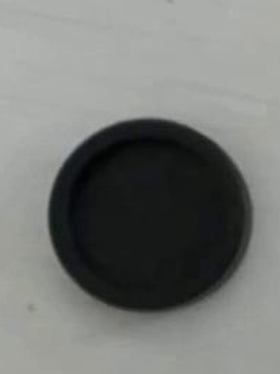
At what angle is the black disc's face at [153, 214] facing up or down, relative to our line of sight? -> 5 degrees up
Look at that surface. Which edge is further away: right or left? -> the left edge
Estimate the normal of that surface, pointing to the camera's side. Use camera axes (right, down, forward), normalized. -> x=-0.22, y=-0.11, z=-0.97
